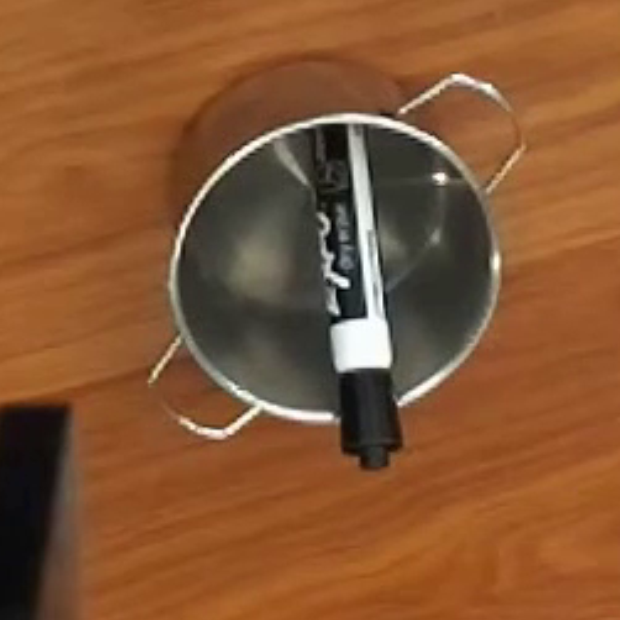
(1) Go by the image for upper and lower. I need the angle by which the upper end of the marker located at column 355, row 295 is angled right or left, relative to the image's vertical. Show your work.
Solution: Ends: upper column 337, row 123; lower column 373, row 469
Result: Left by 6 deg.
